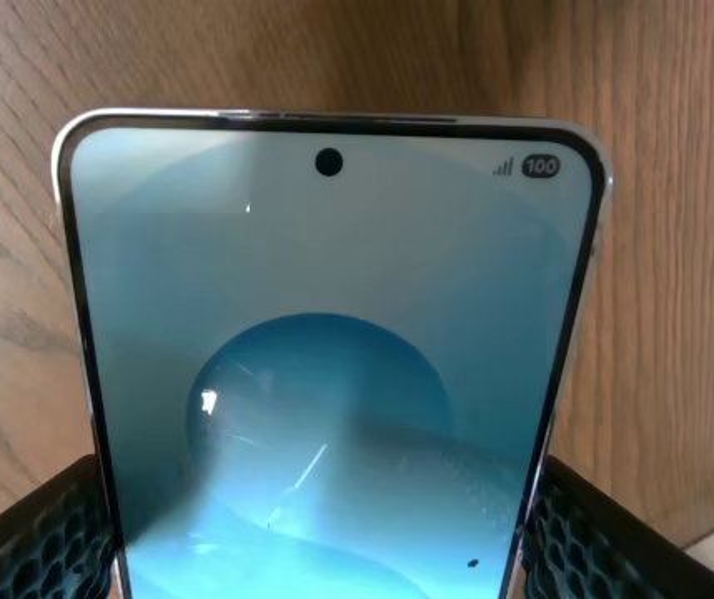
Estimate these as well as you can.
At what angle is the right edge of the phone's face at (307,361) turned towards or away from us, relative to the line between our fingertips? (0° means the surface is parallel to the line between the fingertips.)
1° towards us

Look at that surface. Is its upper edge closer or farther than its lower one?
closer

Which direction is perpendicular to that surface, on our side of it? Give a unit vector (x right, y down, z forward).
x=0.06, y=0.37, z=-0.93

